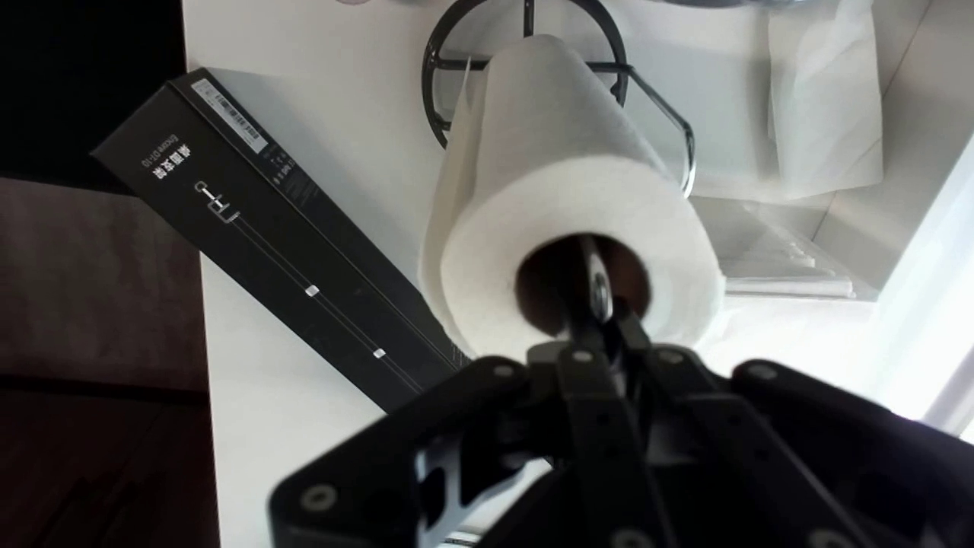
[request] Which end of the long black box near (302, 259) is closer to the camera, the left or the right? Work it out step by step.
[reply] Ends: right (437, 392); left (142, 101)
Axis, left to right (right, down, forward): x=0.58, y=0.70, z=0.42
Result: left
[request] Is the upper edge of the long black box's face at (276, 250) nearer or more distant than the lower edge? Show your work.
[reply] Normal (right, down, forward): x=0.13, y=0.44, z=-0.89
Result: nearer
